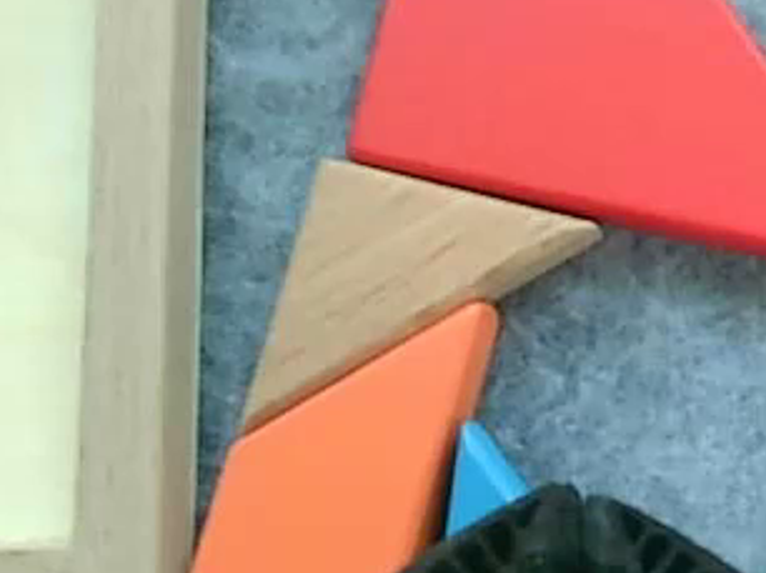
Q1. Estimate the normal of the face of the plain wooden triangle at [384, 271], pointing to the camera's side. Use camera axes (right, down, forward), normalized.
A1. [-0.33, -0.17, -0.93]

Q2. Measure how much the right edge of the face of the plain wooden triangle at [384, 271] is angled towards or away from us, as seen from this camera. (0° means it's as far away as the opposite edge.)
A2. 19° towards

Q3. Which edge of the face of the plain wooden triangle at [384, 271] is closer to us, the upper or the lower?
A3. lower

